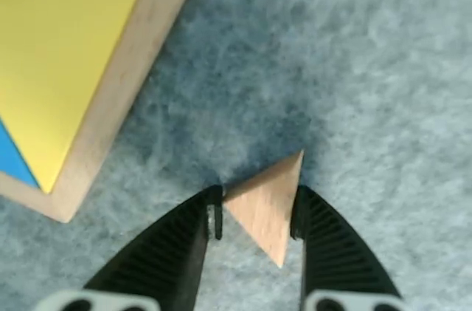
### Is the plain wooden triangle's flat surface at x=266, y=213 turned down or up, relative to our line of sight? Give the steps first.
Normal (right, down, forward): (-0.06, 0.45, -0.89)
Result: Down

